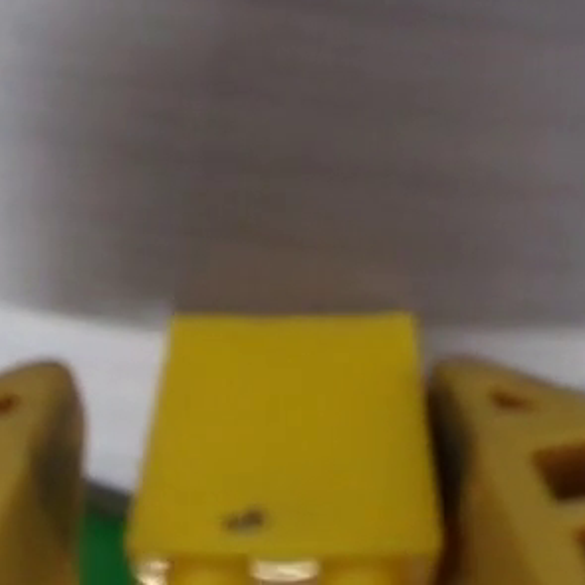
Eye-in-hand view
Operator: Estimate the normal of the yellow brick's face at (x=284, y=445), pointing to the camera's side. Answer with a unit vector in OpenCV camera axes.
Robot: x=-0.01, y=-0.80, z=-0.60
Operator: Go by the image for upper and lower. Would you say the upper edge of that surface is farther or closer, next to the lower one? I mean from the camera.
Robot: Farther
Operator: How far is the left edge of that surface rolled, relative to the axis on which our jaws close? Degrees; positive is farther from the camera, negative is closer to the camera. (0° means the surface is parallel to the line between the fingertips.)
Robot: 1
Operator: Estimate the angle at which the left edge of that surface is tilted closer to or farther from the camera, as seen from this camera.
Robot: Farther from the camera by 1 degree
